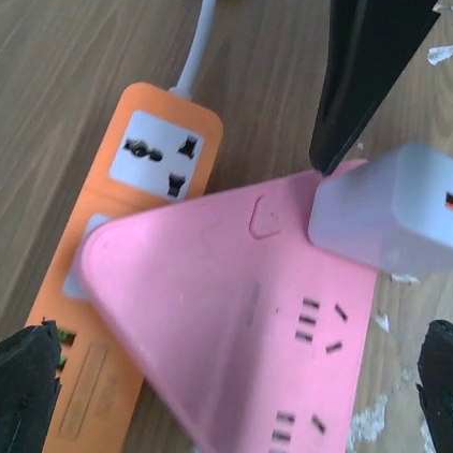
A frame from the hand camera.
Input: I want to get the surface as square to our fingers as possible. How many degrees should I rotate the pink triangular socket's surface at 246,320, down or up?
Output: turn it 39° down
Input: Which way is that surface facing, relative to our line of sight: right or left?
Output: right
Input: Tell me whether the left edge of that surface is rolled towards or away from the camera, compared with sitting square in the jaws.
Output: towards the camera
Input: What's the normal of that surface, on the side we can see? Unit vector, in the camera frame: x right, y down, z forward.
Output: (0.32, -0.16, -0.93)
